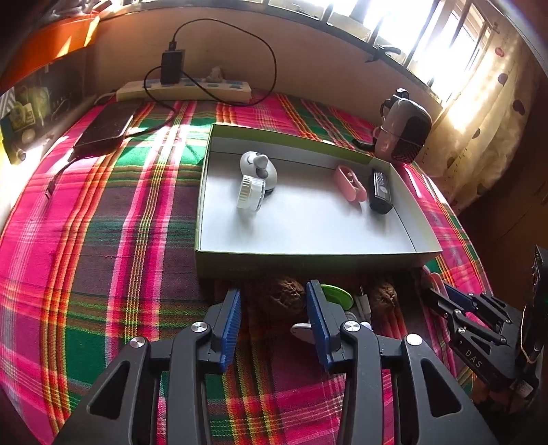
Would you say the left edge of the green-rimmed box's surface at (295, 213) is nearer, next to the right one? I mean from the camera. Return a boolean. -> true
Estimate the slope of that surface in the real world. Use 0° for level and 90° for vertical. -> 1°
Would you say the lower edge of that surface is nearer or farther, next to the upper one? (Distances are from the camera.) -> nearer
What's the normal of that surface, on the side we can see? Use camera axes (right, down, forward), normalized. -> [0.28, -0.59, -0.76]
